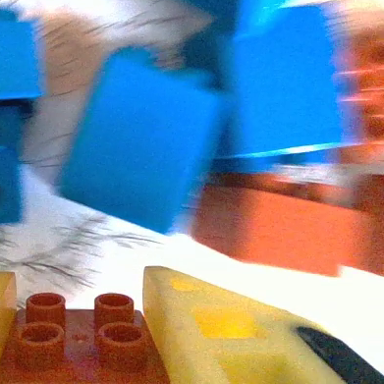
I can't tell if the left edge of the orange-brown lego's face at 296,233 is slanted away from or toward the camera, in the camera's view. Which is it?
Toward
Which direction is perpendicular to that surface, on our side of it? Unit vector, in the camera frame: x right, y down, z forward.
[0.39, 0.06, -0.92]
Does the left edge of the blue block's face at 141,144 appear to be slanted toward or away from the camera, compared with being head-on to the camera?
Toward
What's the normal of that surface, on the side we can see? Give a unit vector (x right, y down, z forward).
[0.39, 0.07, -0.92]
